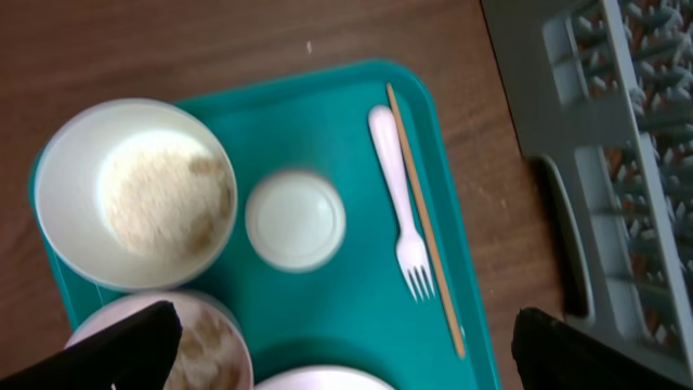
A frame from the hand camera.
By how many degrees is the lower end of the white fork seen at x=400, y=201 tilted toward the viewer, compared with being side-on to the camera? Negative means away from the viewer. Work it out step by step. Ends: lower x=423, y=299; upper x=378, y=106
Axis, upper to lower (right, down, forward): (0.24, 0.97, 0.09)
Result: -9
